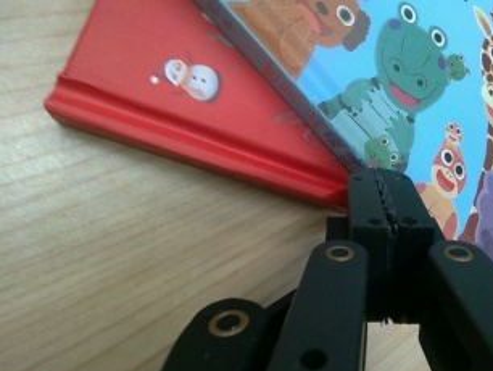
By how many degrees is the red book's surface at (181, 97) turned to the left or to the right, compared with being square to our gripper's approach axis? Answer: right by 32 deg
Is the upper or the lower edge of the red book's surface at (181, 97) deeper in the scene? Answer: upper
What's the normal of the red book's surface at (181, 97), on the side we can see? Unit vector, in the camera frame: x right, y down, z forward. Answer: (0.24, -0.12, -0.96)
